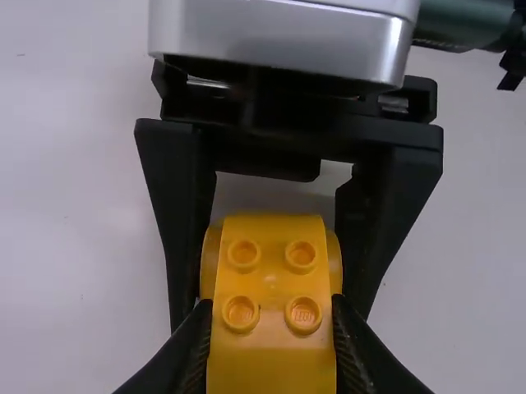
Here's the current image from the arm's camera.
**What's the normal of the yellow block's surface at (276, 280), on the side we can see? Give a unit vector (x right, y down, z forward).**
(-0.01, -0.60, -0.80)

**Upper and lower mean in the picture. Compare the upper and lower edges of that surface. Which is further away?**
upper

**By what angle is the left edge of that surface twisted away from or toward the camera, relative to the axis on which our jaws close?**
toward by 1 deg

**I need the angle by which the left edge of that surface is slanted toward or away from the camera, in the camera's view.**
toward by 2 deg

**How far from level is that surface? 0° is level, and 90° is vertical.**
4 deg

